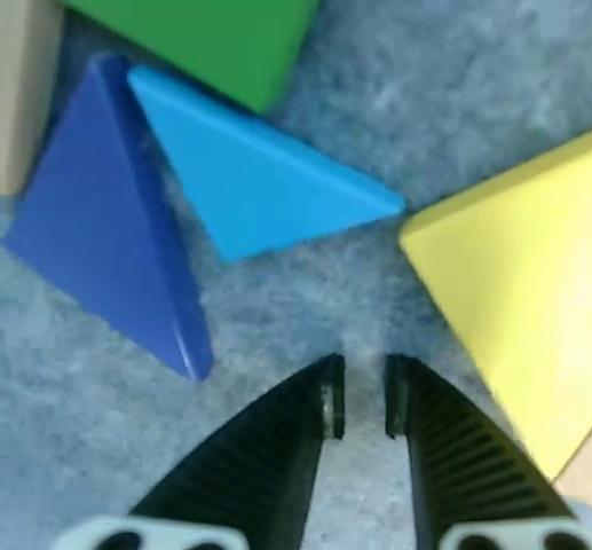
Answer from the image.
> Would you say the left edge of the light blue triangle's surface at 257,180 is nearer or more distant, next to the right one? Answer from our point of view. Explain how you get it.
Normal (right, down, forward): x=-0.28, y=0.57, z=-0.77
Result: more distant
